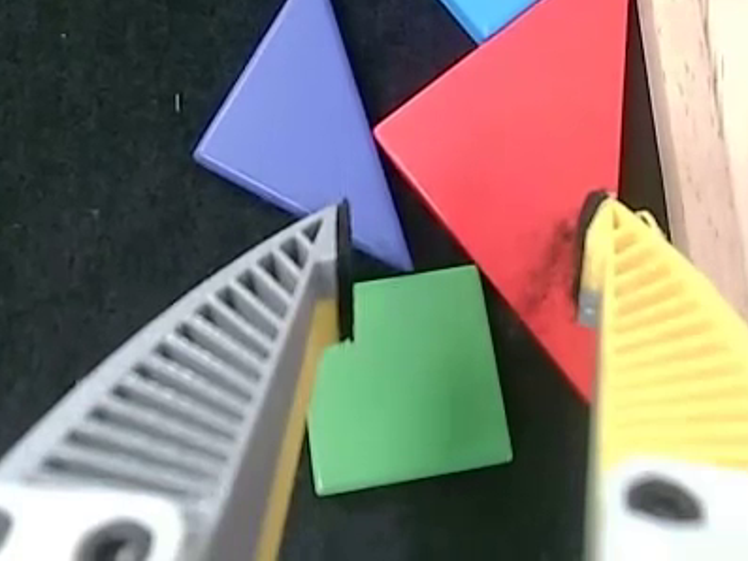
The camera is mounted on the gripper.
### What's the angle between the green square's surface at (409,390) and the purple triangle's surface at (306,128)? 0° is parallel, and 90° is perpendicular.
0°

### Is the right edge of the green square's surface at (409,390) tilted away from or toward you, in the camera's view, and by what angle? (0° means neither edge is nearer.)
2° away

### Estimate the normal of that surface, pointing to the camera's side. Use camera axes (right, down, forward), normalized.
[0.00, -0.05, -1.00]

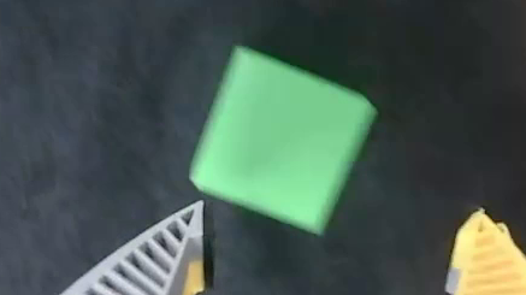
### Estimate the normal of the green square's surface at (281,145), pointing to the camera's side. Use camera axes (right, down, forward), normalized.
[0.04, 0.32, -0.95]

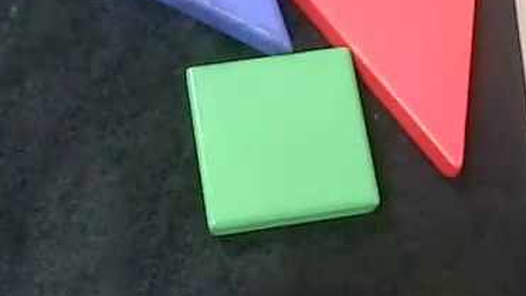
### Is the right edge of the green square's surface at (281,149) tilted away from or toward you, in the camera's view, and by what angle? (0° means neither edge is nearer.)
3° away

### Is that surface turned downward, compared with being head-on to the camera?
no

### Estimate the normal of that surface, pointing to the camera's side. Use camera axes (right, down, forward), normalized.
[0.03, -0.24, -0.97]

